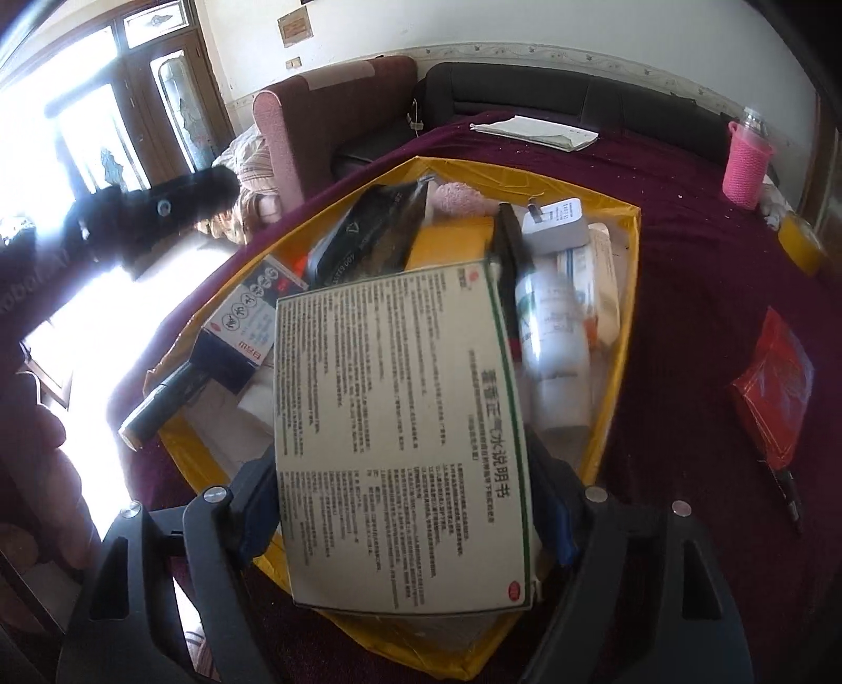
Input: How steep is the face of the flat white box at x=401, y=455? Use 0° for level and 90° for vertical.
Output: 17 degrees.
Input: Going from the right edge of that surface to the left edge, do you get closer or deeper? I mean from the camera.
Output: Deeper.
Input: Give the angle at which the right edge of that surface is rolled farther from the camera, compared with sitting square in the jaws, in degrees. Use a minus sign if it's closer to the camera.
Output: -12
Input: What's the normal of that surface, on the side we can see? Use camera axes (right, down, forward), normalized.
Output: [-0.16, -0.37, -0.91]
